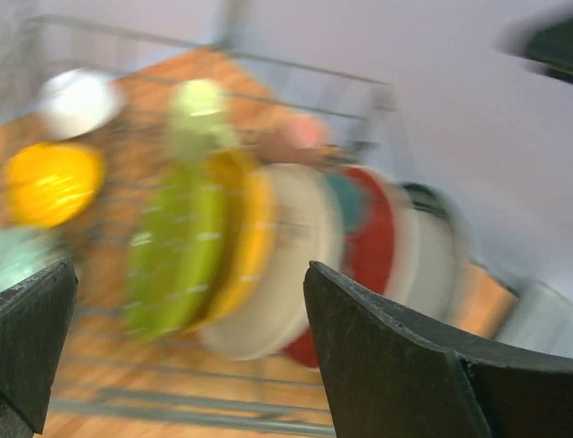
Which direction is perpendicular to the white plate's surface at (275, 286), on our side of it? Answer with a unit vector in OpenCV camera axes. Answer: (-0.72, -0.37, -0.59)
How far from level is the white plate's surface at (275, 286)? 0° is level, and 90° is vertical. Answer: 65 degrees
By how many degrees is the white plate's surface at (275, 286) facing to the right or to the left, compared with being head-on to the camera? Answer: 49 degrees left
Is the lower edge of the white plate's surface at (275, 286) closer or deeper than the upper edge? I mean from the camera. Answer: Closer
